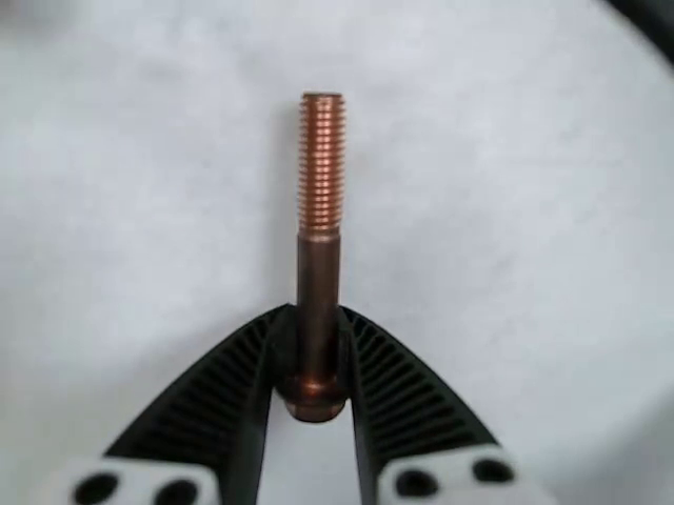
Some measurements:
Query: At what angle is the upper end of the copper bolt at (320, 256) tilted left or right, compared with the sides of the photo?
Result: Right by 1°
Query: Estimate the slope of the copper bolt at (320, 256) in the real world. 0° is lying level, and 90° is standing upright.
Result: 9°
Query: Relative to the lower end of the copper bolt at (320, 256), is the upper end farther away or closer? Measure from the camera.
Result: Closer
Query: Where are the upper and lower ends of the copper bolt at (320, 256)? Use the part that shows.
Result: (324, 93) and (316, 421)
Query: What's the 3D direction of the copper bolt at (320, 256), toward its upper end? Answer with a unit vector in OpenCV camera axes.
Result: (0.03, -0.95, -0.30)
